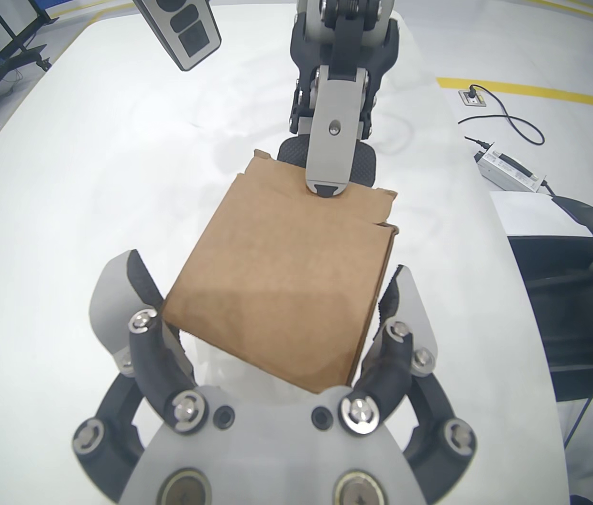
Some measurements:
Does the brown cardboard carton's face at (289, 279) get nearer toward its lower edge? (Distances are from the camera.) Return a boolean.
true
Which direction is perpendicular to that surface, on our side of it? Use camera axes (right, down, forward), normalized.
[0.06, -0.38, -0.92]
